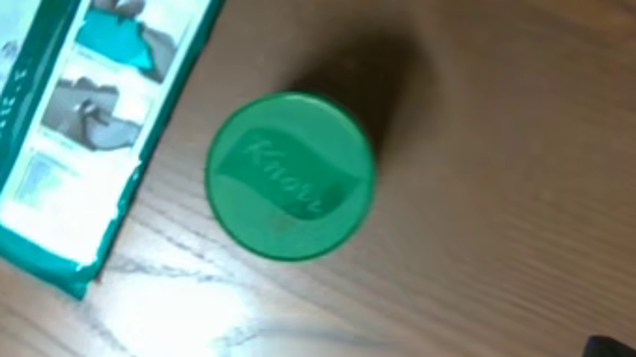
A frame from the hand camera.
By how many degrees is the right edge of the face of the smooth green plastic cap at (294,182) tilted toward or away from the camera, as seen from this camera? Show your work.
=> Normal (right, down, forward): (-0.08, 0.17, -0.98)
Result: toward by 7 deg
